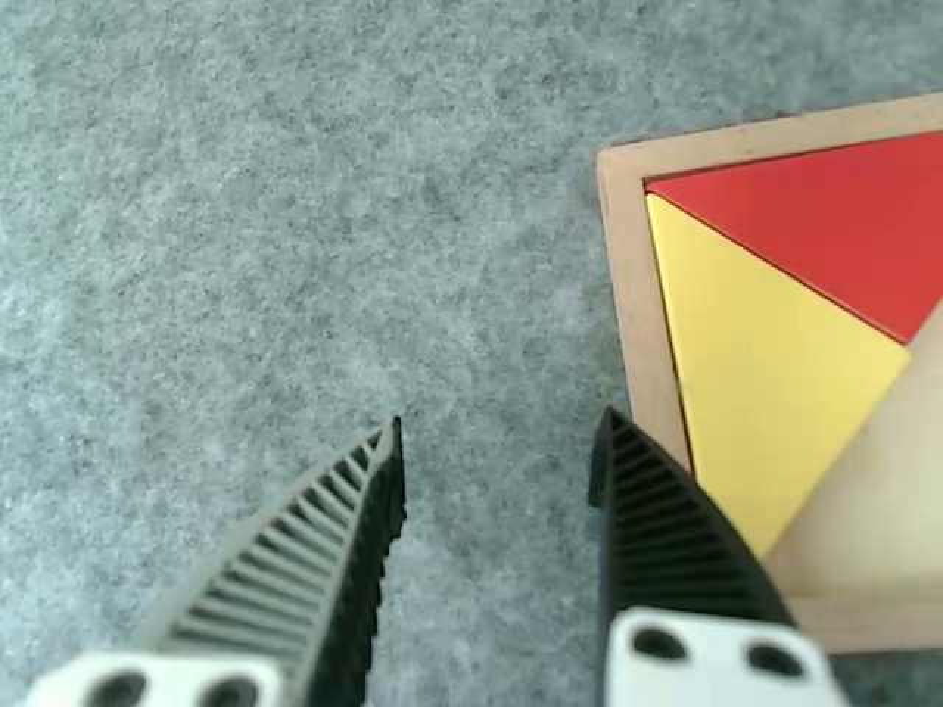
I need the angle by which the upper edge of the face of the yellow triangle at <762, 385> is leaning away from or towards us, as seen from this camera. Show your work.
Normal (right, down, forward): [-0.18, -0.23, -0.96]
Result: Away by 11°.
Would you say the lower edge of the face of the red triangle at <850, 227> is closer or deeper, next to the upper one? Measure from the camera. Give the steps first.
Normal (right, down, forward): [-0.17, -0.24, -0.95]
Result: Closer.
